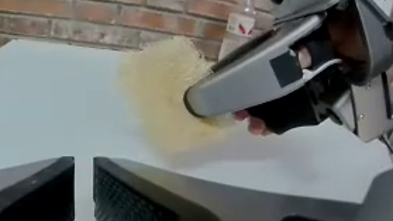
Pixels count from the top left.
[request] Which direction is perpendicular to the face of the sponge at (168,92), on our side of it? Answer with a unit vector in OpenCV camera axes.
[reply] (0.36, -0.03, -0.93)
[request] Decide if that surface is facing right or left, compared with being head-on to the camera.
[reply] right
